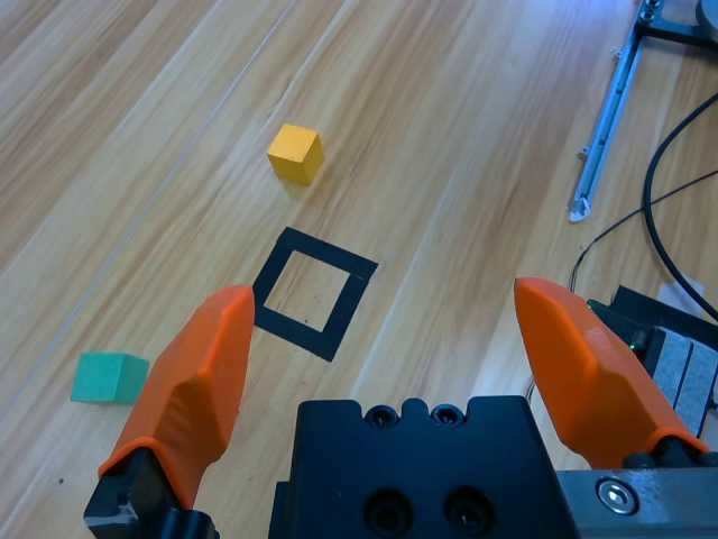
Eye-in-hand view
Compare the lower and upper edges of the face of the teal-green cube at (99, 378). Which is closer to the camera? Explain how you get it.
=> Normal (right, down, forward): x=-0.10, y=-0.38, z=-0.92
Result: lower
